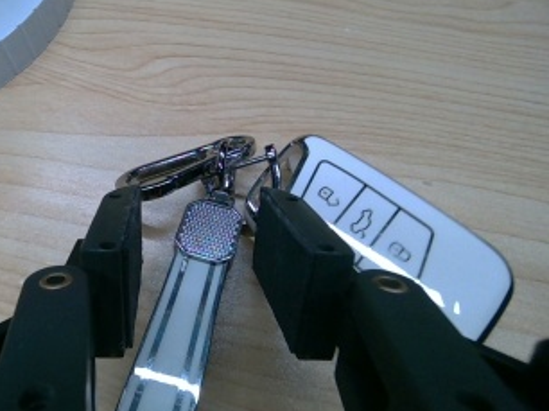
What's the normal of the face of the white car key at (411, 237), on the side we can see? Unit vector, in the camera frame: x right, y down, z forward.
[0.15, -0.42, -0.89]
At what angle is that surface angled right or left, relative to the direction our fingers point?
8° left.
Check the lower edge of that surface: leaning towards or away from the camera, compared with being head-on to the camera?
Towards.
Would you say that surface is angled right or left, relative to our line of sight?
Right.
